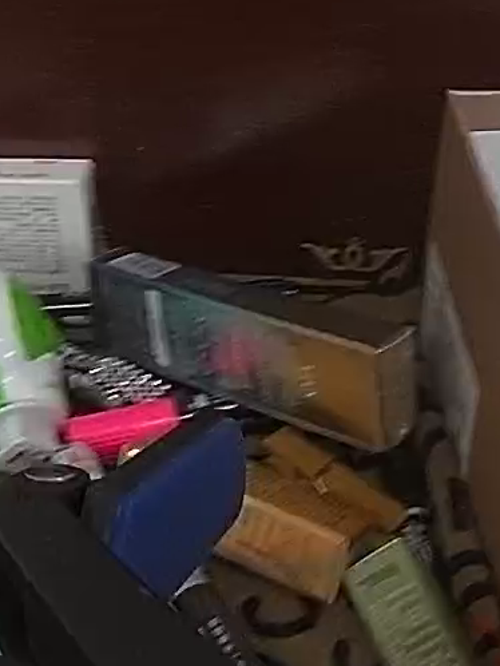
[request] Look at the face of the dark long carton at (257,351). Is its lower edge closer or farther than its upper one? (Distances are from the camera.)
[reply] Farther
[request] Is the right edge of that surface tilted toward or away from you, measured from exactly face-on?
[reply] Toward me
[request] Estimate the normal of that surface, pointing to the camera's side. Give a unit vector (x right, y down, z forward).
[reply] (-0.66, 0.39, -0.65)
